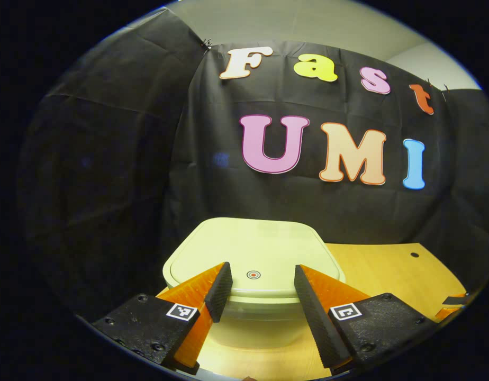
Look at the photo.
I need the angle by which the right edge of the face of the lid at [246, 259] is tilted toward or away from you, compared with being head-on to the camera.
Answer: 3 degrees away
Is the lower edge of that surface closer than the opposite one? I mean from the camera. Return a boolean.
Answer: true
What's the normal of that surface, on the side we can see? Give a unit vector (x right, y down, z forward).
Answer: x=0.05, y=-0.97, z=-0.24
